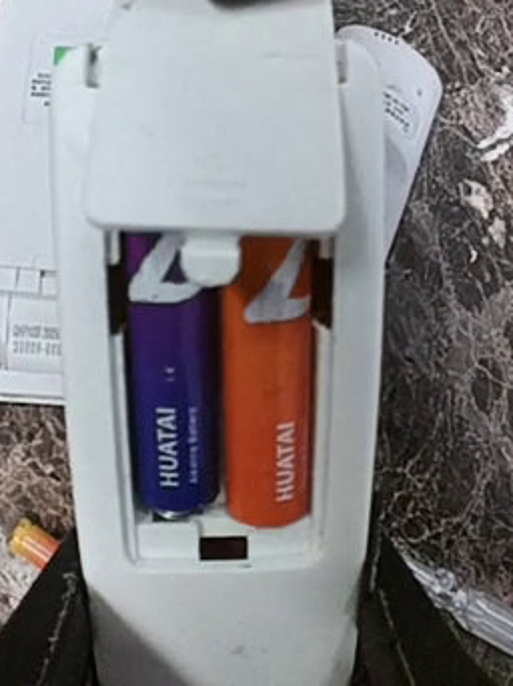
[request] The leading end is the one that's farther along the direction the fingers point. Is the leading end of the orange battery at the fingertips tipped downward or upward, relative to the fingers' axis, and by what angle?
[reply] 67 deg up
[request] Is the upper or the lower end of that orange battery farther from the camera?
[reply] lower
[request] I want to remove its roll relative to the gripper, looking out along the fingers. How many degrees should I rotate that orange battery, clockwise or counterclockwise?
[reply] turn it 1 deg CW
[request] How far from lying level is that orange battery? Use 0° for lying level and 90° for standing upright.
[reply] 18 deg
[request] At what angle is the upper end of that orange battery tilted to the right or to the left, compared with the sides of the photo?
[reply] 1 deg left
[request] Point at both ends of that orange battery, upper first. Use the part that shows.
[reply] x=266, y=237 and x=268, y=526
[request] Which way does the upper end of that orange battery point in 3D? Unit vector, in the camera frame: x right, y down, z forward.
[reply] x=-0.02, y=-0.97, z=-0.24
